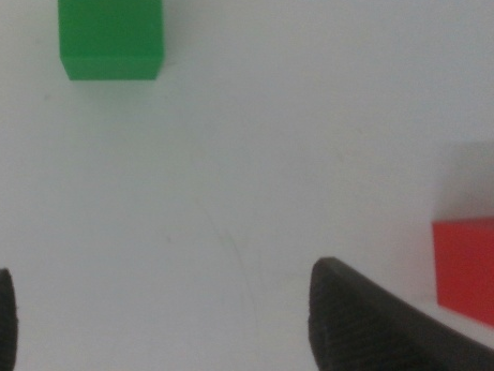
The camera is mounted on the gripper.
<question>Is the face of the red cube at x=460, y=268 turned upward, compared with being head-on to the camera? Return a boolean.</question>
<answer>false</answer>
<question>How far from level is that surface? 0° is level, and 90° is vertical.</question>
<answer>89 degrees</answer>
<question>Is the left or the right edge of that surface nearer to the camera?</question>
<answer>right</answer>
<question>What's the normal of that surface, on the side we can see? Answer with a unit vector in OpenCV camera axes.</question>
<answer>x=-0.96, y=0.11, z=-0.25</answer>
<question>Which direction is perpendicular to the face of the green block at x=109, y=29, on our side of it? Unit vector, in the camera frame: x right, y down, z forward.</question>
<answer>x=0.24, y=-0.04, z=-0.97</answer>
